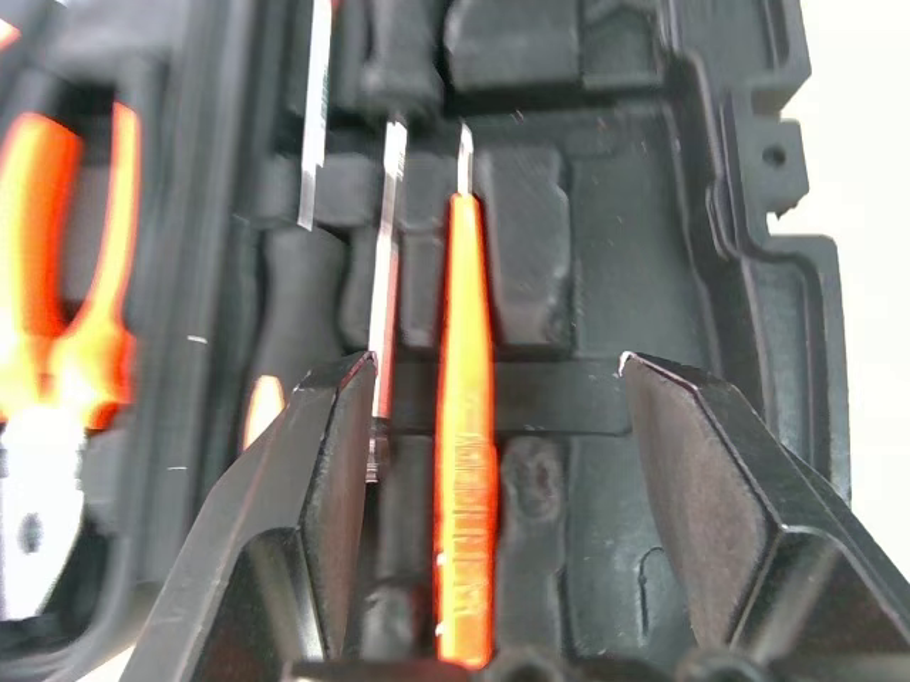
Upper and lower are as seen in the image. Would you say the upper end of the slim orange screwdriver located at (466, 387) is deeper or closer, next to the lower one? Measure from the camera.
deeper
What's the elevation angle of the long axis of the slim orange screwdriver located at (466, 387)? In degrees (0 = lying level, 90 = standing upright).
4°
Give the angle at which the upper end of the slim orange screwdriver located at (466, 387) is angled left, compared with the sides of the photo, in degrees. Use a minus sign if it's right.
0
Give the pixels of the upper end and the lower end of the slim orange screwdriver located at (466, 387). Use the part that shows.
(466, 124) and (466, 668)
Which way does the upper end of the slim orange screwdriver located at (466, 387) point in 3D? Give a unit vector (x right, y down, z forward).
(0.01, -0.95, 0.31)
